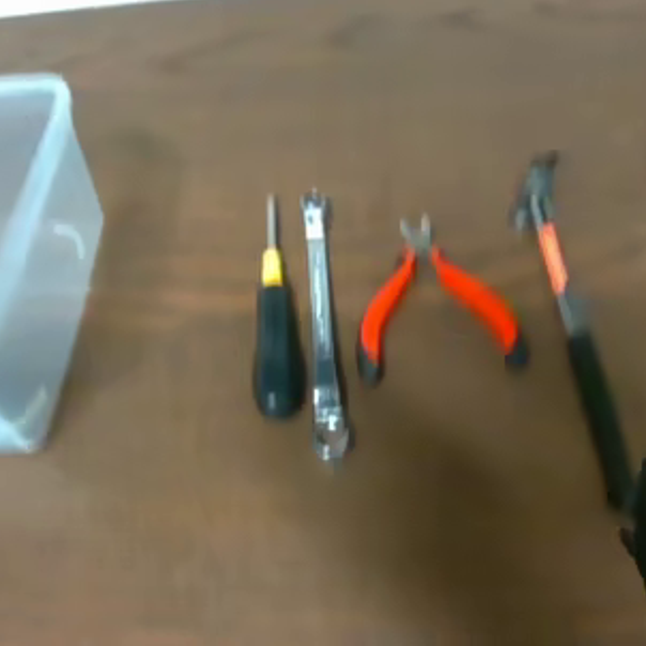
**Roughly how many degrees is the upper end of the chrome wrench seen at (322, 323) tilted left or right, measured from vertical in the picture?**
left by 4 deg

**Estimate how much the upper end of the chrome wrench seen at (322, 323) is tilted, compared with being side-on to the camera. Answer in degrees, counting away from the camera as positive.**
37

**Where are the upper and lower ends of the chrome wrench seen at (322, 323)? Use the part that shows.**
(313, 191) and (331, 461)

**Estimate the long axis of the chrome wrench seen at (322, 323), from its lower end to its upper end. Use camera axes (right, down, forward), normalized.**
x=-0.05, y=-0.81, z=0.59

